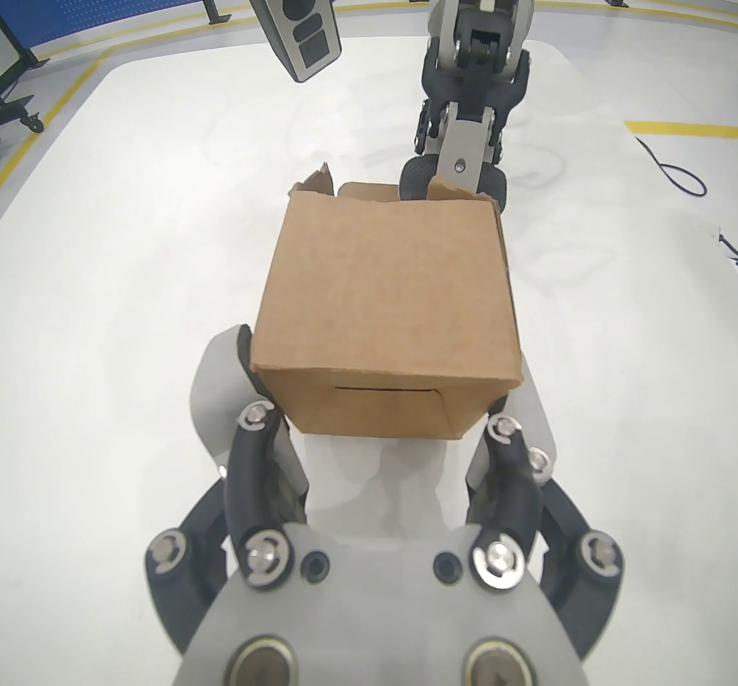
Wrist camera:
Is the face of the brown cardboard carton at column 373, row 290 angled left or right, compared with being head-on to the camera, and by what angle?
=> 1 degree left
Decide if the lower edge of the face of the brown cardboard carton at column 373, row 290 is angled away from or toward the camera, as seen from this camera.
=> toward
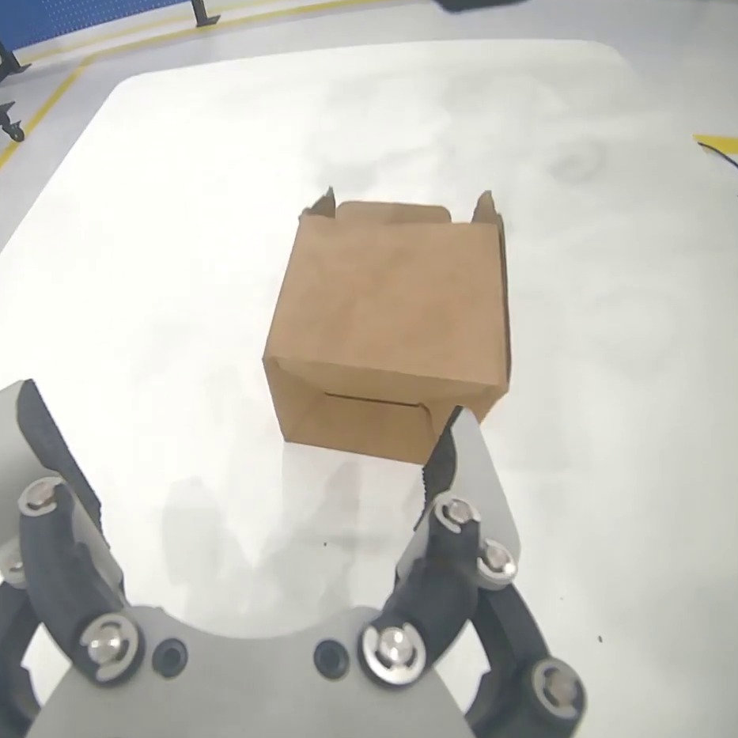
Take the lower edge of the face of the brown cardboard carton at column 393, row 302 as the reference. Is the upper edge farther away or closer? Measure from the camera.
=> farther away
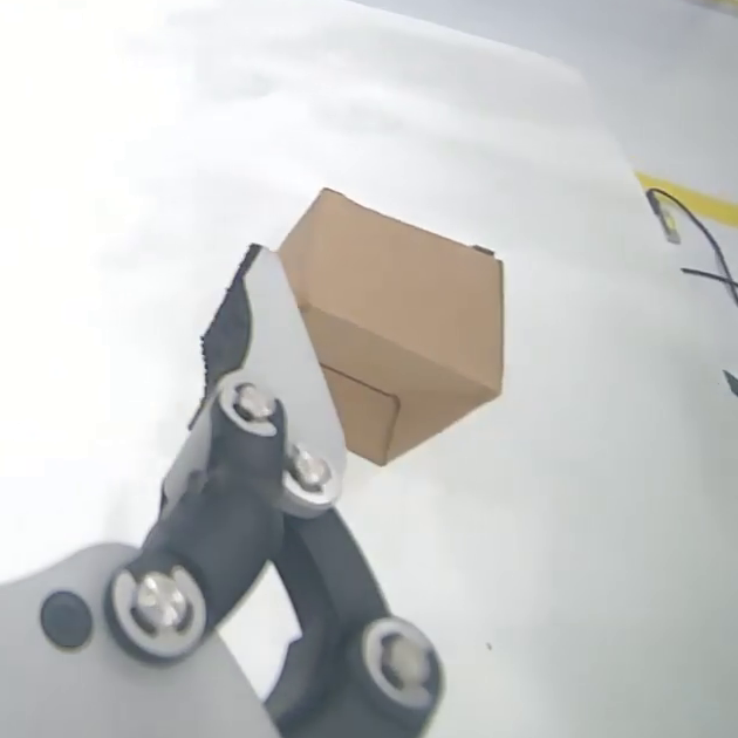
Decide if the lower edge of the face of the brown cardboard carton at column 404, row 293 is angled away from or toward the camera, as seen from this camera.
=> toward
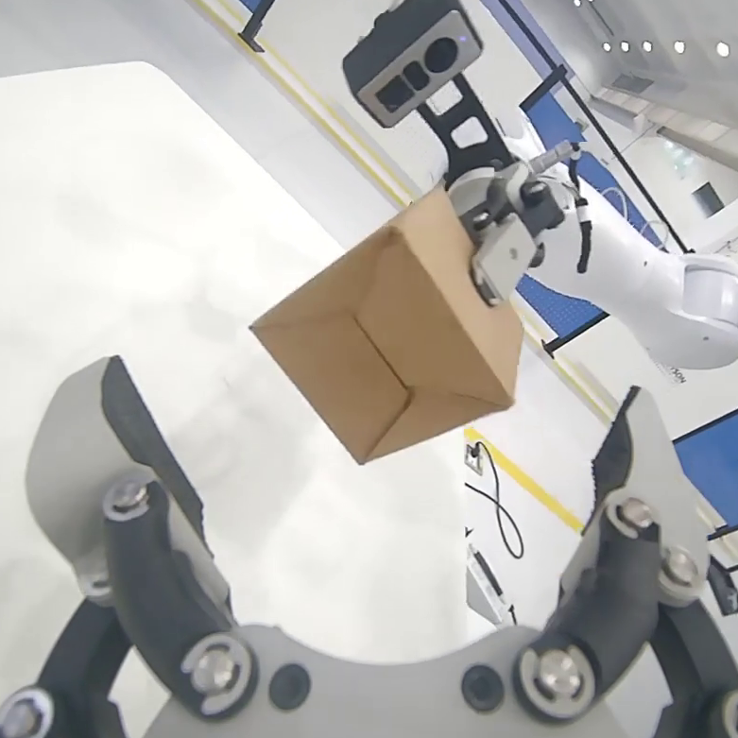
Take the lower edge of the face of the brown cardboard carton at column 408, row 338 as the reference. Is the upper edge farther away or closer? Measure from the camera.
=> closer
